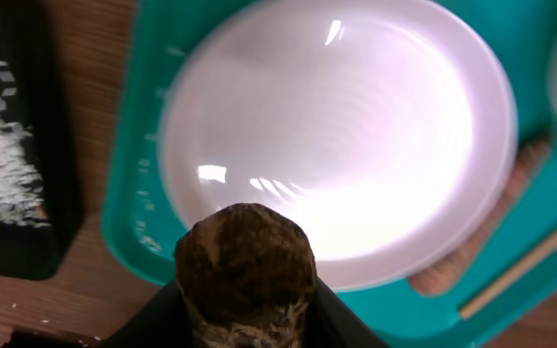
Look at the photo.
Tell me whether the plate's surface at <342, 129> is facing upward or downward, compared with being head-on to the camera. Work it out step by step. Normal (right, down, forward): [-0.02, 0.47, -0.88]
Result: down
